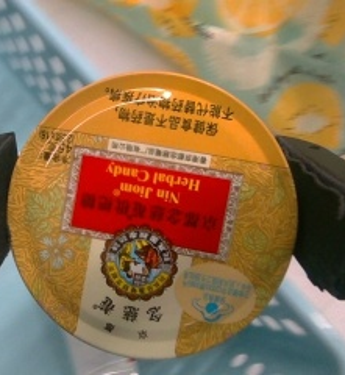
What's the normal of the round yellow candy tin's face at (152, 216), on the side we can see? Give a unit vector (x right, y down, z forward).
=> x=0.08, y=0.01, z=-1.00
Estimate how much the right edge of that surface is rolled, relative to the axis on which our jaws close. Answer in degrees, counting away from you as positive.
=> -4
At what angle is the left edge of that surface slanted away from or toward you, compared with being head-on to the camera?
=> 1 degree toward
